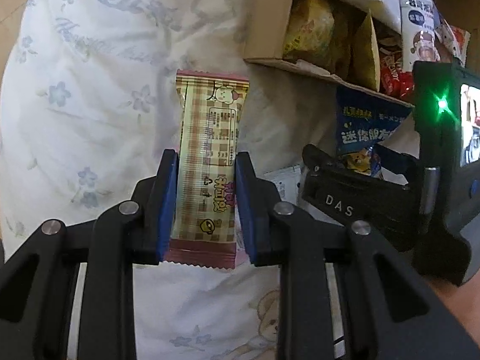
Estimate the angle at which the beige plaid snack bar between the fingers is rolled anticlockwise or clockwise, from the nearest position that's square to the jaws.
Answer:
Clockwise by 6 degrees.
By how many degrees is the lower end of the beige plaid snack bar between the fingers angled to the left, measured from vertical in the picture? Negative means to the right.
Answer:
5
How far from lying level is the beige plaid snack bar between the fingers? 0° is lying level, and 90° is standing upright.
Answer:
3 degrees.
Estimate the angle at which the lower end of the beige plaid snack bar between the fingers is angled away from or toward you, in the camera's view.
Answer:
Toward me by 7 degrees.
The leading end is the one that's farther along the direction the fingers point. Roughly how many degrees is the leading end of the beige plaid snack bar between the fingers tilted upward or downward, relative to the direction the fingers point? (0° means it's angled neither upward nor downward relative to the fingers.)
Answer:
Upward by 52 degrees.
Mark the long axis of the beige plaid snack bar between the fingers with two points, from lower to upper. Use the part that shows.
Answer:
(198, 266) and (214, 73)
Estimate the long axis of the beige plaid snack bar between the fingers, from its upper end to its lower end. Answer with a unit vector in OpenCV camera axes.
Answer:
[-0.05, 1.00, -0.08]
